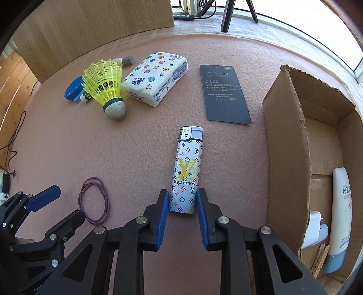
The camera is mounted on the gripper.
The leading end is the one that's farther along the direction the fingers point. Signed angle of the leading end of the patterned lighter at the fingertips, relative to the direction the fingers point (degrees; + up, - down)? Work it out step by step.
Ends: upper [191, 125]; lower [181, 213]
Axis, lower to upper (right, down, forward): [0.12, -0.94, 0.32]
Fingers: [0.00, -0.18, 0.98]
Result: 60
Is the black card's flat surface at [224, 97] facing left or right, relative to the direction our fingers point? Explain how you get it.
Normal (right, down, forward): [-0.13, -0.32, -0.94]
Fingers: [0.00, -0.18, 0.98]
Result: left
